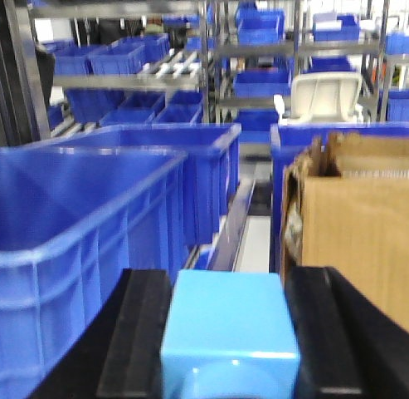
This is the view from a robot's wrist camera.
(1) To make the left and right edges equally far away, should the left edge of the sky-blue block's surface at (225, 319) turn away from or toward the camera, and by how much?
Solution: turn it away from the camera by 7°
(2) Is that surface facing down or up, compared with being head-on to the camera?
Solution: up
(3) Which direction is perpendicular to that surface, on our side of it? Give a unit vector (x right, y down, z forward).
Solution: (0.05, -0.93, -0.36)
